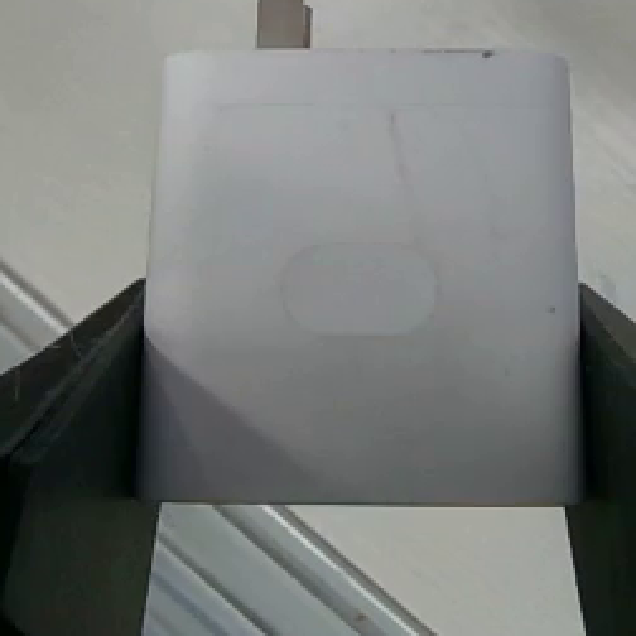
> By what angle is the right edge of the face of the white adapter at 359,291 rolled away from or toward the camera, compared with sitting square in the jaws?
1° toward
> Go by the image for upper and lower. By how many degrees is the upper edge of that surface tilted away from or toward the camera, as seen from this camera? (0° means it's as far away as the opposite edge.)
3° away
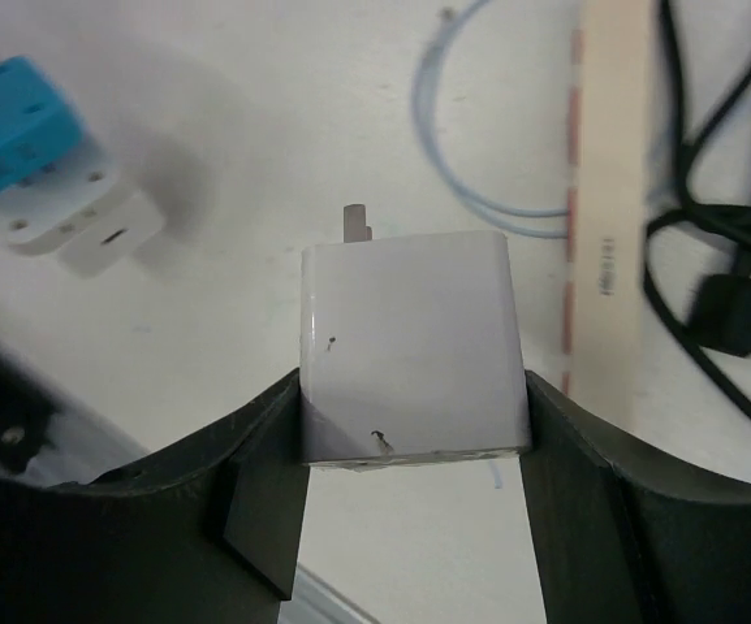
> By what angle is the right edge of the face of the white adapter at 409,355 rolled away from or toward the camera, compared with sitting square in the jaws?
4° toward
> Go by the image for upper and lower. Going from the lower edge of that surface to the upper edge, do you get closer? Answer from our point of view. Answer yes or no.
no
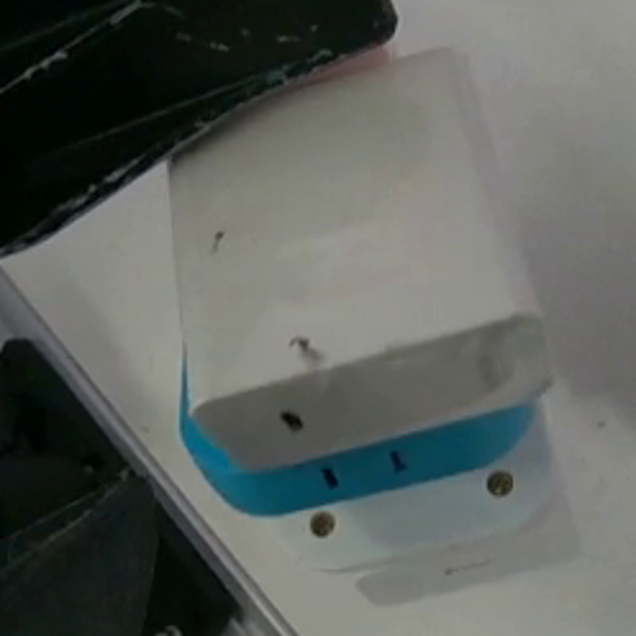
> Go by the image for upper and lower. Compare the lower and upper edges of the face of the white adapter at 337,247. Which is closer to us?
lower
